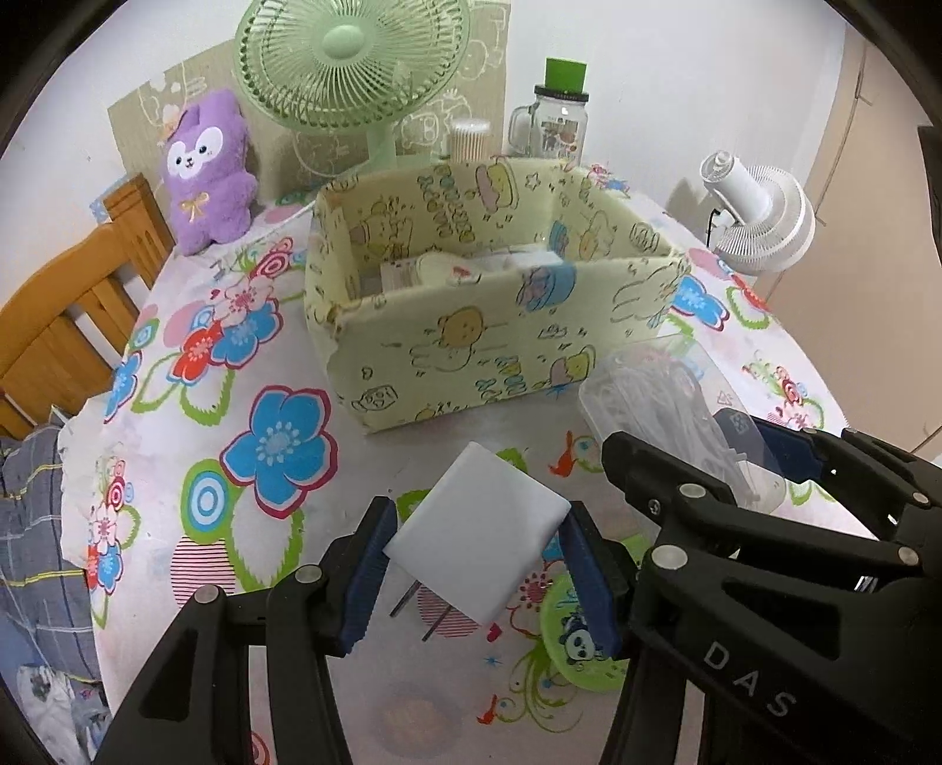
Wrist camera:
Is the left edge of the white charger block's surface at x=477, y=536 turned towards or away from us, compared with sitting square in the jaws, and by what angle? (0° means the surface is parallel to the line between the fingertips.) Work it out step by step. Normal (right, down, forward): [-0.02, -0.56, -0.83]
Line between the fingertips: [1.00, 0.01, 0.00]
Result: 1 degree away from us.
